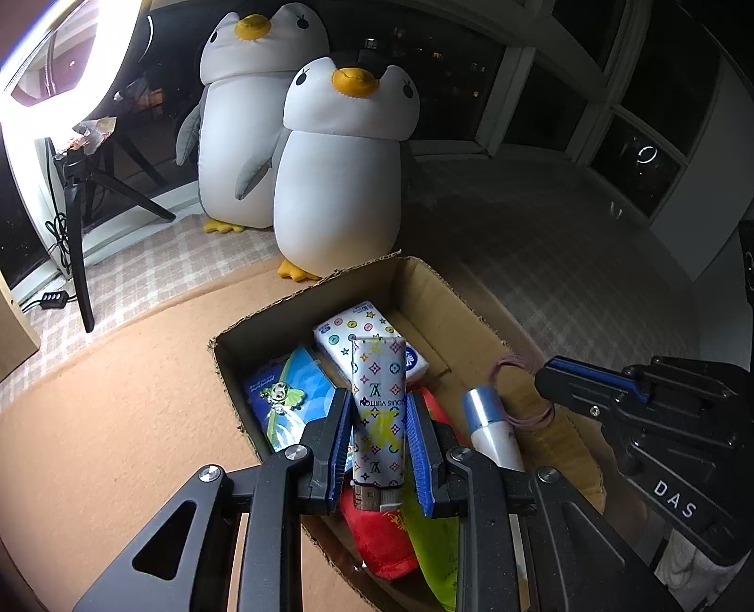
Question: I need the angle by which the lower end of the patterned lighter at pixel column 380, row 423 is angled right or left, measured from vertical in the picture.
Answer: 0°

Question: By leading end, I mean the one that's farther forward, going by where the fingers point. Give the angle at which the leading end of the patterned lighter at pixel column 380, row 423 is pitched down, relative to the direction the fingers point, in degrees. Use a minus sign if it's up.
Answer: -70

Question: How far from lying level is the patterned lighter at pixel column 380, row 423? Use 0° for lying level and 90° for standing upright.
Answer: 30°

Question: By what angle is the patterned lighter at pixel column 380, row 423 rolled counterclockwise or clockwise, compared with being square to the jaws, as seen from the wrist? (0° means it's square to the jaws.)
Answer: 0°

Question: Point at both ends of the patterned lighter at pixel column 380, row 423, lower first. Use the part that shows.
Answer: column 379, row 511 and column 381, row 335

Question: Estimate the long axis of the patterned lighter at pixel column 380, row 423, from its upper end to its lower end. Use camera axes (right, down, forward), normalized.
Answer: (-0.01, 0.99, -0.14)

